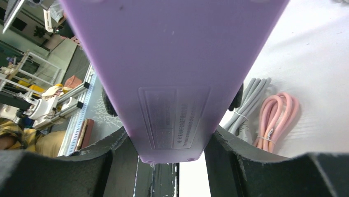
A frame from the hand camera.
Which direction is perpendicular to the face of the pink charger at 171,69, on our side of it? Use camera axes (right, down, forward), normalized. (0.06, 0.80, -0.59)
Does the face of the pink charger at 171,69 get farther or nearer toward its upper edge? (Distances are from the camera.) Nearer.
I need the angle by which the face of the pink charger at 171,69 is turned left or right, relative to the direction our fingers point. 3 deg right.
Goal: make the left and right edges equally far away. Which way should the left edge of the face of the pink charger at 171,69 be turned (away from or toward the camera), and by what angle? Turn it 4 deg away from the camera.
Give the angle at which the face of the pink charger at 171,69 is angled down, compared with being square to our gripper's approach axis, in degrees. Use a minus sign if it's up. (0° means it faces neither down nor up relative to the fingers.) 3
